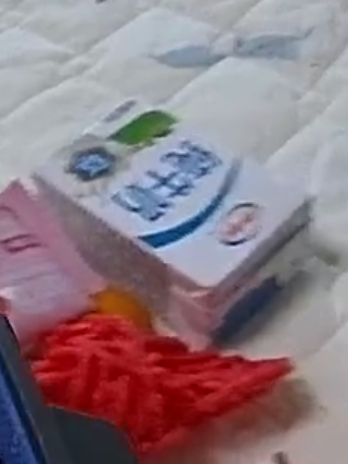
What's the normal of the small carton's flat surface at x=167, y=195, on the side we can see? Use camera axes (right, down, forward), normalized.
(-0.07, -0.68, -0.73)

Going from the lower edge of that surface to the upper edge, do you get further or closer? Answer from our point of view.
further

